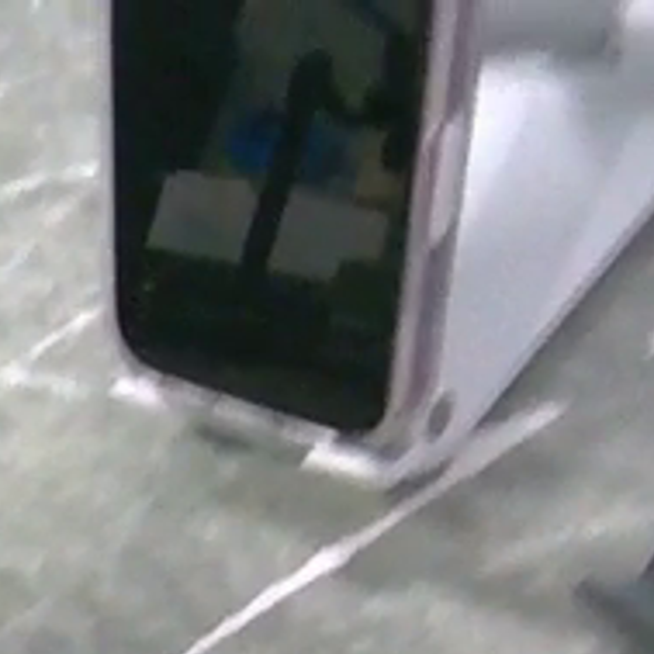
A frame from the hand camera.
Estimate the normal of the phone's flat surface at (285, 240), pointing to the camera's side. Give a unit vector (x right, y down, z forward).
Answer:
(-0.60, 0.32, -0.73)
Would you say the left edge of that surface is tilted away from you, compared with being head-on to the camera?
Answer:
Yes
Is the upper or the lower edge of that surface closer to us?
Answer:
The upper edge
